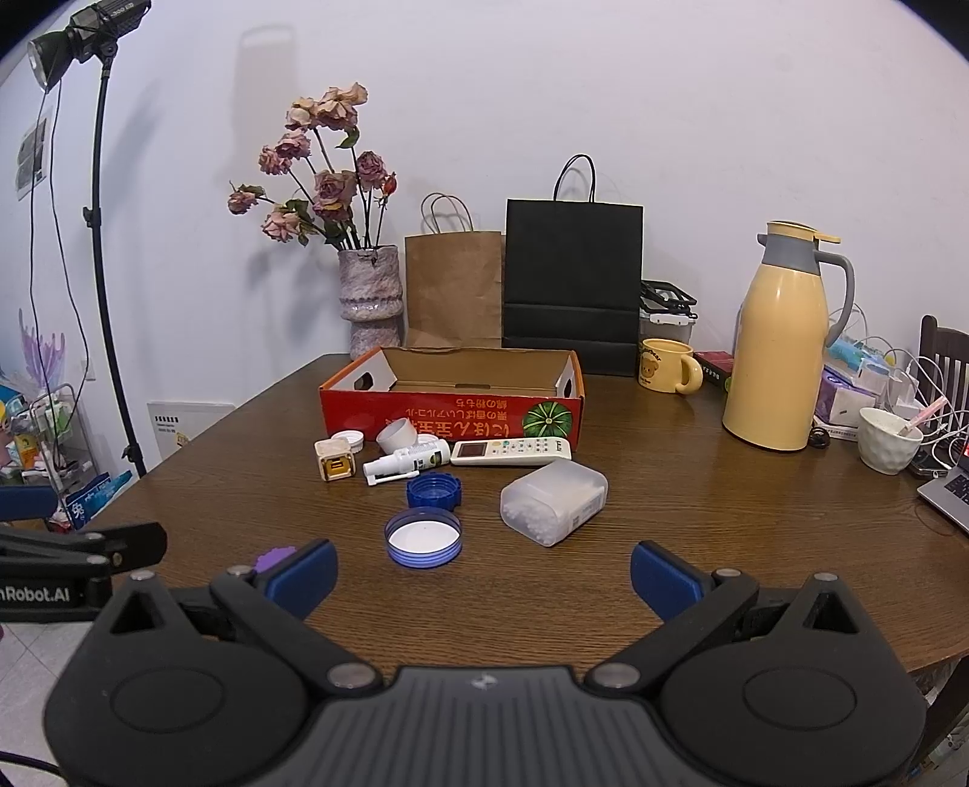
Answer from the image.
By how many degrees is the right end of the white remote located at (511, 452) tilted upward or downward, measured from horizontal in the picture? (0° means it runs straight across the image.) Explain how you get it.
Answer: Ends: right (571, 449); left (450, 455)
Result: Upward by 3 deg
